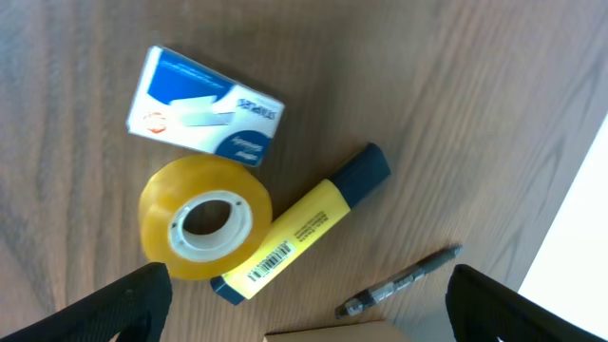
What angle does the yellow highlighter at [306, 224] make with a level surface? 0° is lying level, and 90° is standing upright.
1°
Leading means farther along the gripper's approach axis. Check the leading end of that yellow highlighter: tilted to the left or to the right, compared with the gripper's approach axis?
Right
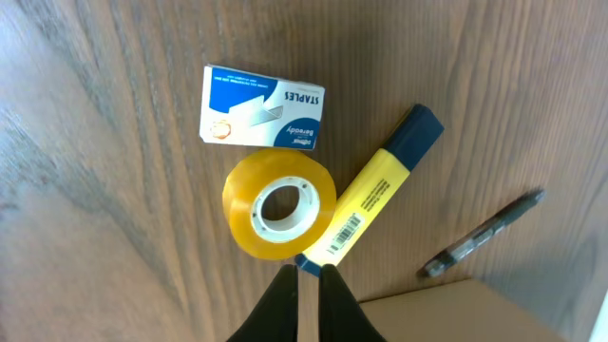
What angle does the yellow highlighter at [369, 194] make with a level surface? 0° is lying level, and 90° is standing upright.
1°
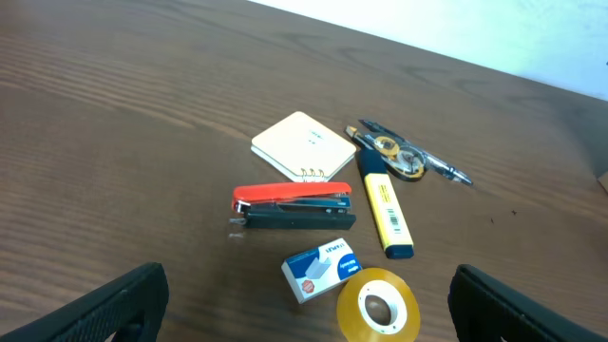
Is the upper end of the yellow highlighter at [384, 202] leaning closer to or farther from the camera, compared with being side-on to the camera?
Farther
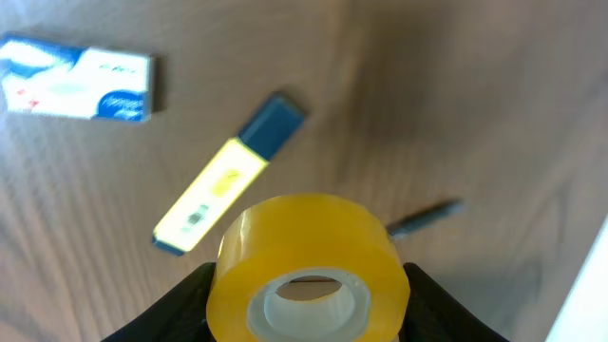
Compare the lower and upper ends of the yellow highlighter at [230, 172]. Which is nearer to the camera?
Upper
